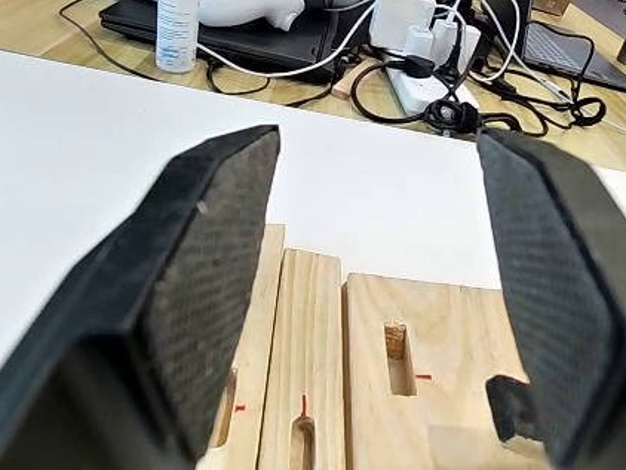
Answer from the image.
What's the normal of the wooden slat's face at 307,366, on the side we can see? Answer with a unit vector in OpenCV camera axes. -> (0.15, -0.68, -0.72)
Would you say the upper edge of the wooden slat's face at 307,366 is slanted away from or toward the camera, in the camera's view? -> Away
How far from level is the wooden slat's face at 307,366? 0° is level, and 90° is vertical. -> 2 degrees
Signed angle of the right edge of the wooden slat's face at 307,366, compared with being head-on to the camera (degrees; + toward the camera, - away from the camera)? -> -9
